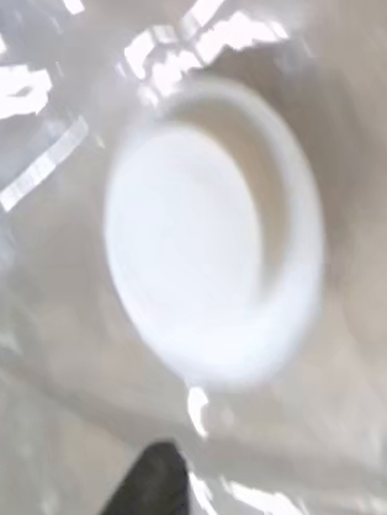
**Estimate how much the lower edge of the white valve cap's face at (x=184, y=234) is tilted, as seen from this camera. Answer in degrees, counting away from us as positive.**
19

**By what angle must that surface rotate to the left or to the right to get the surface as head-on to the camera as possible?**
turn it 37° to the right

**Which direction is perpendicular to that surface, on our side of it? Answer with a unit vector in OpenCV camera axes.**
[-0.56, 0.29, -0.77]

